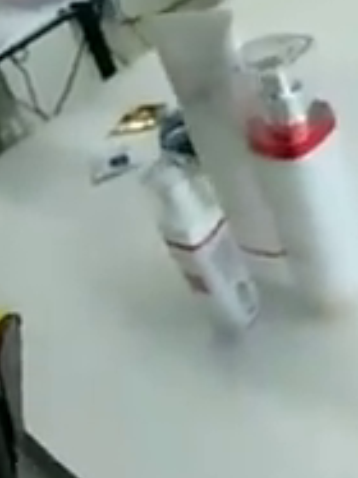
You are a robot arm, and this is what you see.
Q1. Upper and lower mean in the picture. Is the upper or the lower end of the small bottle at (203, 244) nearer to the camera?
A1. upper

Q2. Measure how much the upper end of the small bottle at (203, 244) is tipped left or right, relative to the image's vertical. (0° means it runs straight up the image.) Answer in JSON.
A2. {"direction": "left", "degrees": 28}

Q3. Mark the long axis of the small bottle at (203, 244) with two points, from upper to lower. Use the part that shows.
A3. (159, 158) and (249, 328)

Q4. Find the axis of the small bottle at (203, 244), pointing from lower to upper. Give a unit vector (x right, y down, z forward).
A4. x=-0.40, y=-0.77, z=-0.50

